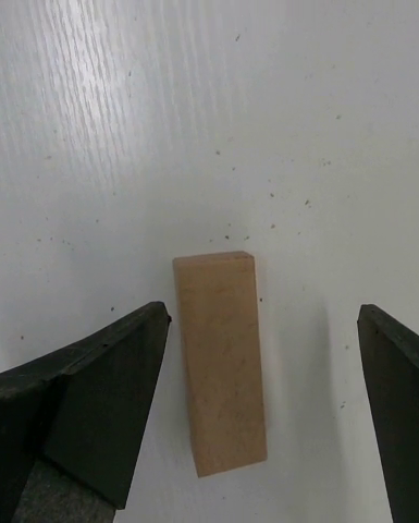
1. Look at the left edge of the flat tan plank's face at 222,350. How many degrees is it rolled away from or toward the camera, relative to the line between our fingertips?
20 degrees toward the camera
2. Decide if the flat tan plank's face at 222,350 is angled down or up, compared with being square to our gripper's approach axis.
Up
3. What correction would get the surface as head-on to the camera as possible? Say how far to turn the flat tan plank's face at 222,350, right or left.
Turn it 13 degrees left
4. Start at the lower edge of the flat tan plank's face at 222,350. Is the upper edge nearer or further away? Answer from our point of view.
Nearer
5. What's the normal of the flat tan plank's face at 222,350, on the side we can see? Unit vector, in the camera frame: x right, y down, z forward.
x=0.18, y=0.16, z=-0.97
